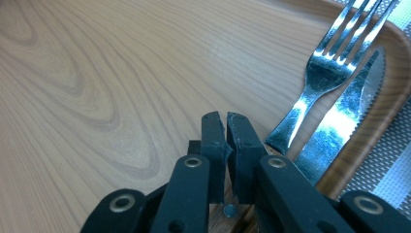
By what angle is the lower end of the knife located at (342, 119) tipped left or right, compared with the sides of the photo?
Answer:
34 degrees left
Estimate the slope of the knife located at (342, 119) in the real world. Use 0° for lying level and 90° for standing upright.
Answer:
1 degree
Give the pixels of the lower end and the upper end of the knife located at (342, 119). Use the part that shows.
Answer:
(302, 177) and (389, 50)
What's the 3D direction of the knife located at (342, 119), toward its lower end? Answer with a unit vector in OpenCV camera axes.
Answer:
(-0.59, 0.80, -0.07)
